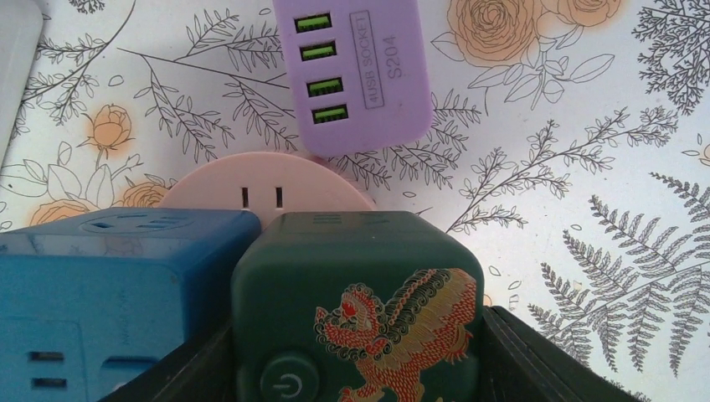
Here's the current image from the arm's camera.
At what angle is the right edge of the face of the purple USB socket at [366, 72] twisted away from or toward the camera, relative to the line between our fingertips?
away by 2°
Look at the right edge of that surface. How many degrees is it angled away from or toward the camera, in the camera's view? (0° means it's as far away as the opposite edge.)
away by 1°
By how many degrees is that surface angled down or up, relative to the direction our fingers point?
up by 16°
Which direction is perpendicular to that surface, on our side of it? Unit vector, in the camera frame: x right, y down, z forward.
(-0.01, 0.15, -0.99)
